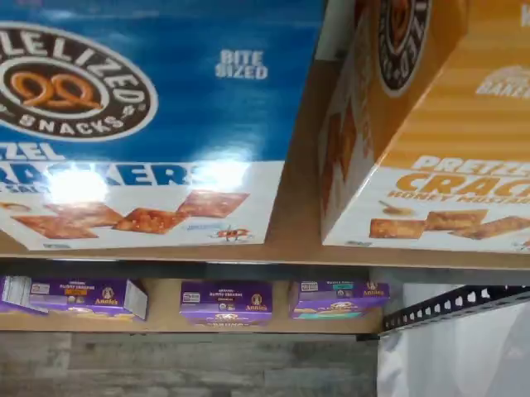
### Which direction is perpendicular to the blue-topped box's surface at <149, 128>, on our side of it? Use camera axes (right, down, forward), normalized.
[0.01, 0.93, -0.36]

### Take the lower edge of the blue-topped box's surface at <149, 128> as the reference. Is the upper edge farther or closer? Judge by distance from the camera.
closer

